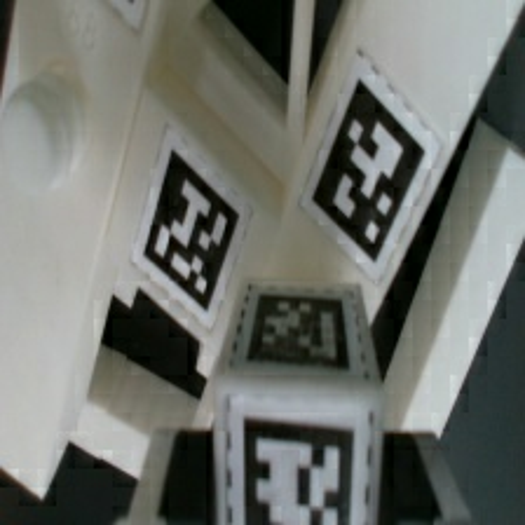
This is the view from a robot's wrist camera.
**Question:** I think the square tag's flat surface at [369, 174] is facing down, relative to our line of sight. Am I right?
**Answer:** yes

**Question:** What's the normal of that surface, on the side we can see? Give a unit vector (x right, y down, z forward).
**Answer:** x=-0.08, y=0.37, z=-0.92

